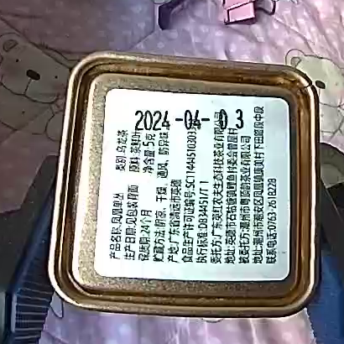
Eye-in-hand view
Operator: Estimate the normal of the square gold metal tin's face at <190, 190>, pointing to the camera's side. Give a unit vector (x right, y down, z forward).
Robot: [0.11, -0.15, -0.98]
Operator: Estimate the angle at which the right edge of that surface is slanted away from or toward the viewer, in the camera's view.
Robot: away from the viewer by 8°
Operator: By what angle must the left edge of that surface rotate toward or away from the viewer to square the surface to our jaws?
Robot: turn it away from the viewer by 6°
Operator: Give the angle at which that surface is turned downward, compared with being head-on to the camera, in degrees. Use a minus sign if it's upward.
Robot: -7
